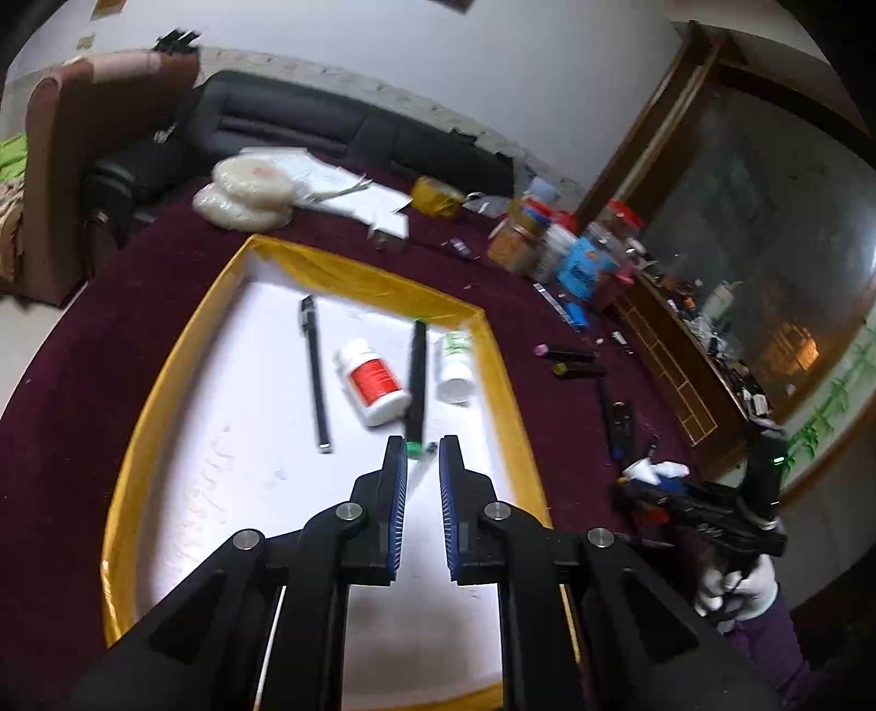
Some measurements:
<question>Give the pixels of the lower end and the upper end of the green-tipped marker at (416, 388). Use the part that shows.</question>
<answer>(413, 457) and (420, 320)</answer>
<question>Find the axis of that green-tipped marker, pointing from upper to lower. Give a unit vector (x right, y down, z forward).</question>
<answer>(0.00, 0.69, -0.72)</answer>
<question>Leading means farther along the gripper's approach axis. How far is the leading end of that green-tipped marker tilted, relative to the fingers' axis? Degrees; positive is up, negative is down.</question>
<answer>29</answer>
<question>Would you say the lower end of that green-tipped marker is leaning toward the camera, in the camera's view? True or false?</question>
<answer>True</answer>
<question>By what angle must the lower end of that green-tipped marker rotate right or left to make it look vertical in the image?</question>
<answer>Turn it right by 3 degrees</answer>
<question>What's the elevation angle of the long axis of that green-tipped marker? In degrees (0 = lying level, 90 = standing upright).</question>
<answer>2 degrees</answer>
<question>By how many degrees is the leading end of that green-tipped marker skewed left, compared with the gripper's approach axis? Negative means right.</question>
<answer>-2</answer>
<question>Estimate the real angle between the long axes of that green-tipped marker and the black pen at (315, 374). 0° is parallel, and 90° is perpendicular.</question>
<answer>20 degrees</answer>
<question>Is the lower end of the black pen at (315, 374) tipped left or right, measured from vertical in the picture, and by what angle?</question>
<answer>Right by 7 degrees</answer>
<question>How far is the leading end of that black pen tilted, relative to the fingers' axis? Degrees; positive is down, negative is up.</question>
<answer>-37</answer>
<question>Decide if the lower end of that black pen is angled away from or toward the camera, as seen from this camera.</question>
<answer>Toward</answer>
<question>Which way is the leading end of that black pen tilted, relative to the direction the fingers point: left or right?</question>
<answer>Left</answer>
